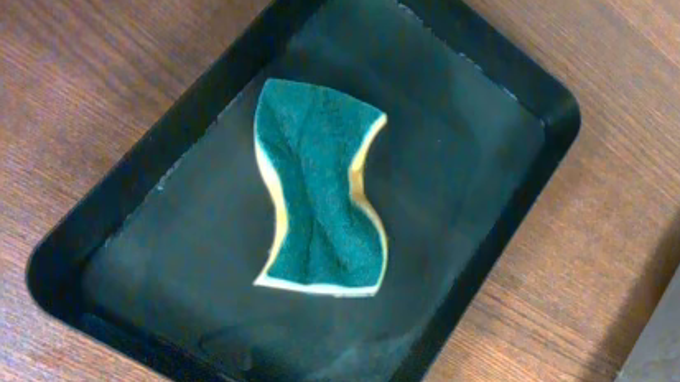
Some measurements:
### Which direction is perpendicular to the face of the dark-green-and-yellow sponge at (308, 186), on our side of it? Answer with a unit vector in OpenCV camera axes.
x=-0.01, y=-0.17, z=-0.98

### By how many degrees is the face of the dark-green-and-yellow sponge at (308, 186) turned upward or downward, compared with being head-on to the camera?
up by 10°

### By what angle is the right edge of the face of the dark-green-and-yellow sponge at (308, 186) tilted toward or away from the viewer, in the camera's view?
toward by 3°

